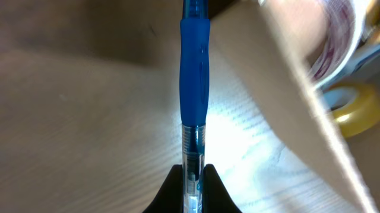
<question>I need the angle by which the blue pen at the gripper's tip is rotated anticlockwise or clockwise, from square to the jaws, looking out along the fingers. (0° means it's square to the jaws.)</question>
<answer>0 deg</answer>
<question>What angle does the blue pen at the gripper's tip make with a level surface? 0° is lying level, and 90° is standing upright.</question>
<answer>2 deg</answer>
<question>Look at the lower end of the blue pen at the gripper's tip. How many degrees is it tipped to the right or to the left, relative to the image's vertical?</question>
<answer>to the left by 1 deg</answer>
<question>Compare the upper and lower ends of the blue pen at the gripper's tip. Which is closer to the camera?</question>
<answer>the upper end</answer>
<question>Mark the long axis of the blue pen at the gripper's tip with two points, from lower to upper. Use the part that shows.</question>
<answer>(x=192, y=212) and (x=195, y=0)</answer>
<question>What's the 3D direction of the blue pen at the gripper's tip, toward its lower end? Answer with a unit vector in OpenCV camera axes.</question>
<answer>(-0.01, 0.96, 0.28)</answer>
